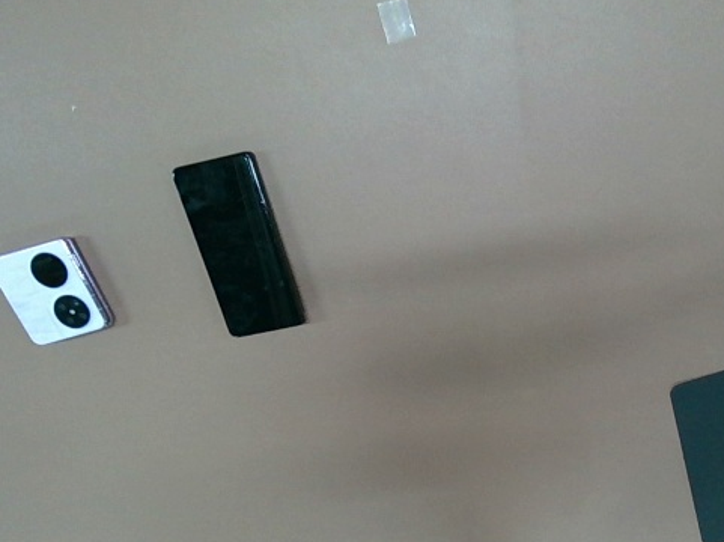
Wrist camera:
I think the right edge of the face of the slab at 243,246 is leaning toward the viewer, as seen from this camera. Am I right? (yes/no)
yes

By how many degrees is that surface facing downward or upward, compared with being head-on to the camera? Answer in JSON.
{"direction": "down", "degrees": 11}

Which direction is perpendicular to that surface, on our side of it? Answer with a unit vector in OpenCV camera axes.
x=-0.19, y=0.22, z=-0.96

